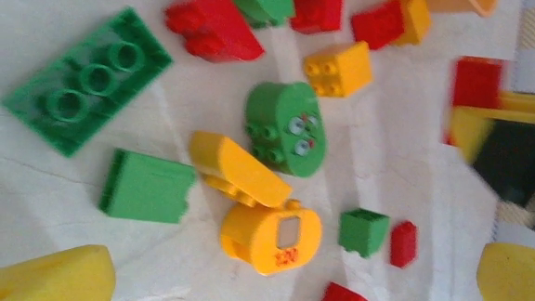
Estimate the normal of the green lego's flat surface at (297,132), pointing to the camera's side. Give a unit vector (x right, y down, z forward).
x=0.65, y=0.13, z=-0.75
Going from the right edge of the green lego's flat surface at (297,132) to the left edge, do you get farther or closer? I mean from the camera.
Closer
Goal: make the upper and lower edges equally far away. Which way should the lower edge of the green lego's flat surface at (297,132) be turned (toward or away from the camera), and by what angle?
Turn it 8° toward the camera
